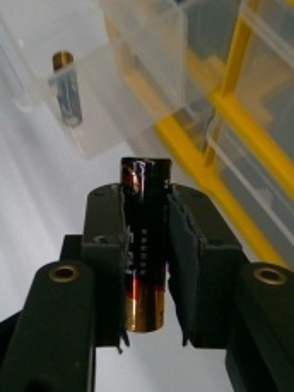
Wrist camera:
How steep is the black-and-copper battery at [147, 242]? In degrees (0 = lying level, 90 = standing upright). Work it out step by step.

Ends: lower [146, 331]; upper [148, 158]
Axis, upper to lower (right, down, forward): (-0.01, 1.00, -0.03)
Up: (-0.03, -0.37, -0.93)
Result: 20 degrees

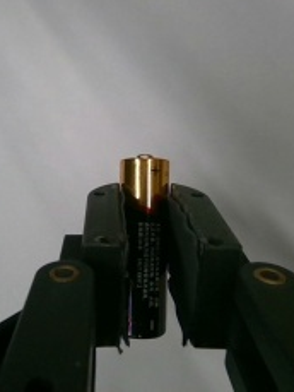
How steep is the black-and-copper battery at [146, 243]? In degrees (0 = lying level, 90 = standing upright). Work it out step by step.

Ends: upper [143, 154]; lower [149, 338]
Axis, lower to upper (right, down, forward): (-0.03, -0.99, 0.13)
Up: (-0.12, -0.22, -0.97)
Result: 5 degrees

